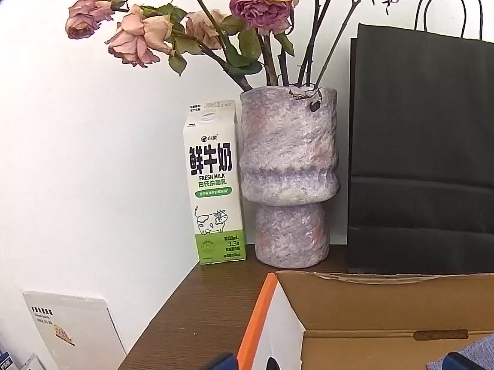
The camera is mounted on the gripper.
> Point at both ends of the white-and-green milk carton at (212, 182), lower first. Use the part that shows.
(223, 263) and (207, 102)
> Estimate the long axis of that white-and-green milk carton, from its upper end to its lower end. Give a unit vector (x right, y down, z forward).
(0.09, 0.98, 0.17)
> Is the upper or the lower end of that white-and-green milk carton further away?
Lower.
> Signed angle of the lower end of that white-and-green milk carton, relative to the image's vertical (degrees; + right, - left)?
6
